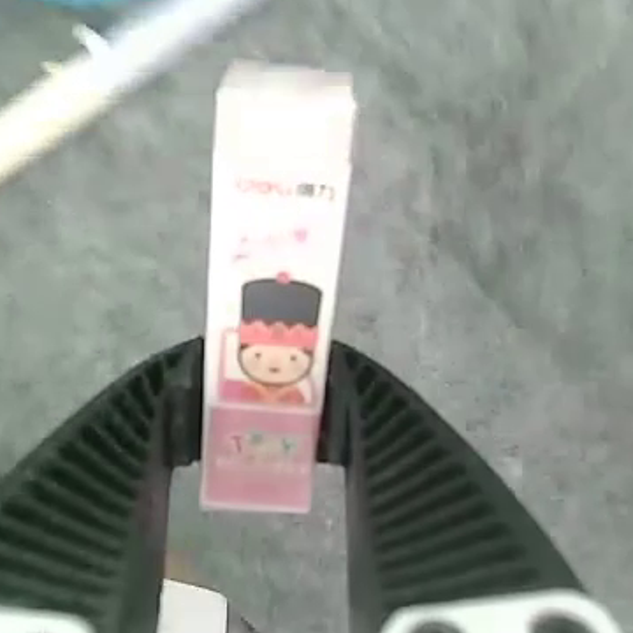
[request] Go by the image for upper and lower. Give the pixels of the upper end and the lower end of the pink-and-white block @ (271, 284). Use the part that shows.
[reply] (286, 65) and (256, 511)
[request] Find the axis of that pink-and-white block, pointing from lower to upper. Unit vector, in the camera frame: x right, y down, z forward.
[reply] (0.08, -0.90, -0.44)
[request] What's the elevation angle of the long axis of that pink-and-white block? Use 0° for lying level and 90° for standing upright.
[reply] 5°
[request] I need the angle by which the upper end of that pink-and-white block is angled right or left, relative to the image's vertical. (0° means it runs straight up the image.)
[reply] Right by 4°
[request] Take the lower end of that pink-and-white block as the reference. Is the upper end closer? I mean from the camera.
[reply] Yes
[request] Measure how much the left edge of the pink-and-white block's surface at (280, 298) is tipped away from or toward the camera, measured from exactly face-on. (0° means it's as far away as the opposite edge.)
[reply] Away from the camera by 5°
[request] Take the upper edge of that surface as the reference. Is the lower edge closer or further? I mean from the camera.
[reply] Further
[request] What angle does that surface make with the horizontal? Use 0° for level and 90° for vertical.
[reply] 7°
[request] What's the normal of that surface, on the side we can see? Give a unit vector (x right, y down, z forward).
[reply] (-0.03, 0.43, -0.90)
